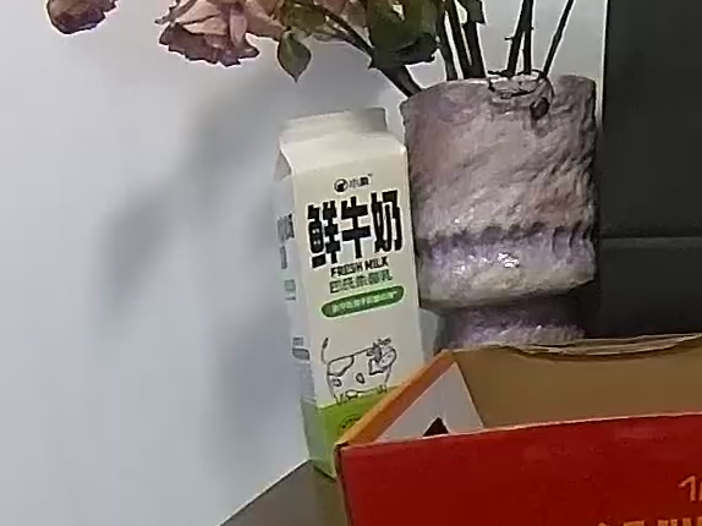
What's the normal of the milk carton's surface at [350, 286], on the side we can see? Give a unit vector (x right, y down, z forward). (0.22, -0.04, -0.97)
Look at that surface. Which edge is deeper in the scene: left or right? right
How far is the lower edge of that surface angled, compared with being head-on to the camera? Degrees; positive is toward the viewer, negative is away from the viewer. 1
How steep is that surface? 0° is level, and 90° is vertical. 89°
